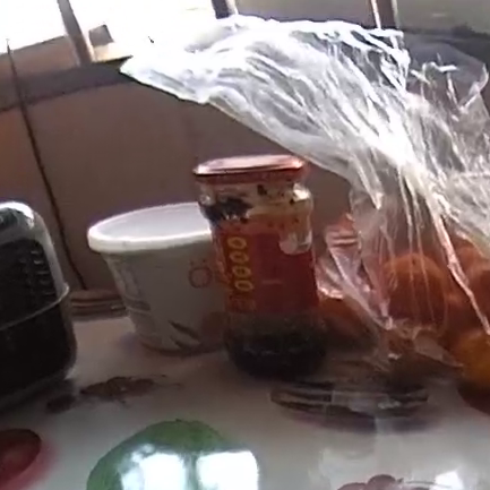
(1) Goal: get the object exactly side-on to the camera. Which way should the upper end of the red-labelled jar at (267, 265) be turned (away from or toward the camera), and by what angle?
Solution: turn it away from the camera by 17 degrees
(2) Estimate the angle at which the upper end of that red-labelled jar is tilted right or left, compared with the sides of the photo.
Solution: left by 8 degrees
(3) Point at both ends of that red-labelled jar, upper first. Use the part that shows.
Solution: (248, 155) and (281, 377)
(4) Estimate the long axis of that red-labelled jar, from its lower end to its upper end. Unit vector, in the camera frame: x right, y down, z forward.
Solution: [-0.12, -0.96, -0.25]
